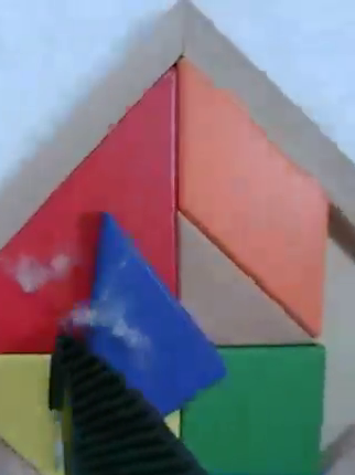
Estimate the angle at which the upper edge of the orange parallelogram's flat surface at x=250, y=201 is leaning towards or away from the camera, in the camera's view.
6 degrees towards
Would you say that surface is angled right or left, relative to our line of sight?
right
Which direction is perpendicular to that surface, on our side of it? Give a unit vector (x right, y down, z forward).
[0.29, 0.16, -0.94]
